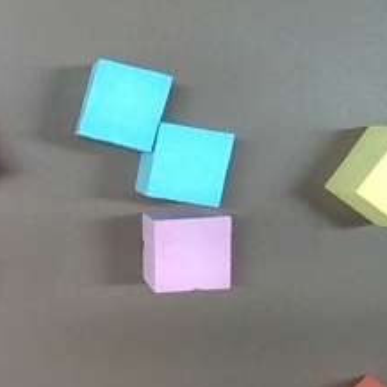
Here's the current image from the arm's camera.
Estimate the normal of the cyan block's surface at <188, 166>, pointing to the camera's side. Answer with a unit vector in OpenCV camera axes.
[0.24, 0.09, -0.97]
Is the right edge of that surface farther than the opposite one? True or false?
true
